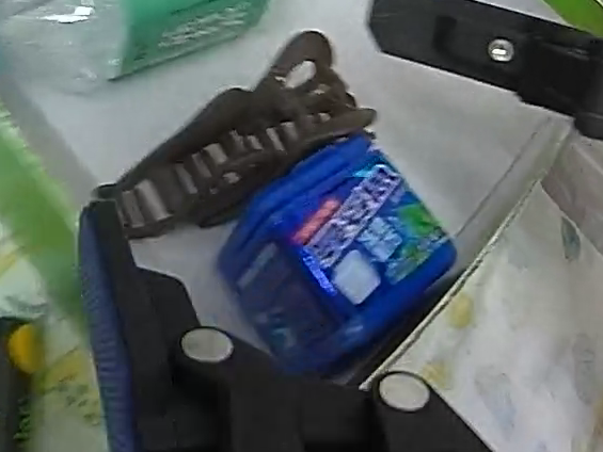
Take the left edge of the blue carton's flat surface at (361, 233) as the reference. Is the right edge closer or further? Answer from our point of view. Further.
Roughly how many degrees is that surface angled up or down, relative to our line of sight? 28 degrees up.
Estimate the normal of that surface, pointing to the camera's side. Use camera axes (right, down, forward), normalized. (0.34, -0.44, -0.83)
